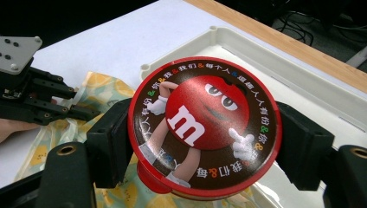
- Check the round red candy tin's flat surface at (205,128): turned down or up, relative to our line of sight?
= up
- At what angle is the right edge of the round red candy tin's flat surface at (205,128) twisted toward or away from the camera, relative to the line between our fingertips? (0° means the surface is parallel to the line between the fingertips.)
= 0 degrees
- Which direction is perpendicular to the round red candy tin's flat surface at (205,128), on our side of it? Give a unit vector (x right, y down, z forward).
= x=0.01, y=-0.51, z=-0.86
